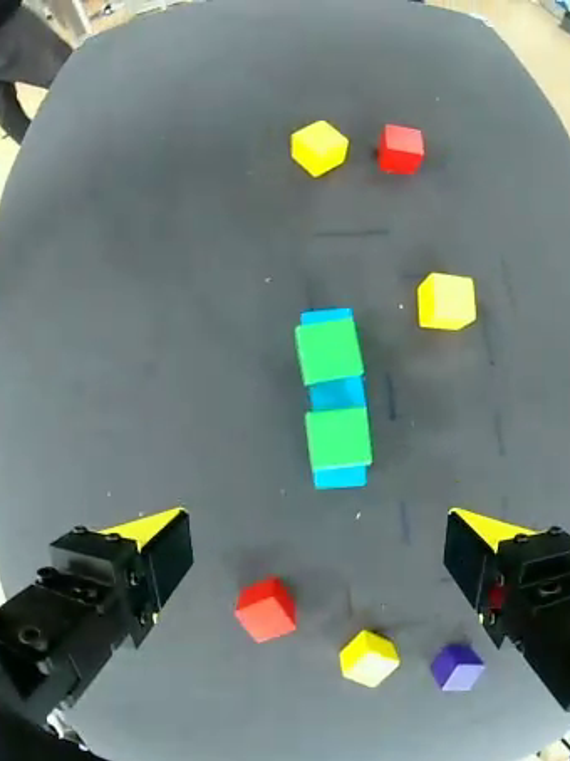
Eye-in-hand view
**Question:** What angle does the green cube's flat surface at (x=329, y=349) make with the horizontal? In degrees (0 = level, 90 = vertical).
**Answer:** 1 deg.

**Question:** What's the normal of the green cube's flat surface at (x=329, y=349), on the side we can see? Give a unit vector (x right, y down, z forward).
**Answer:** x=-0.03, y=-0.07, z=-1.00

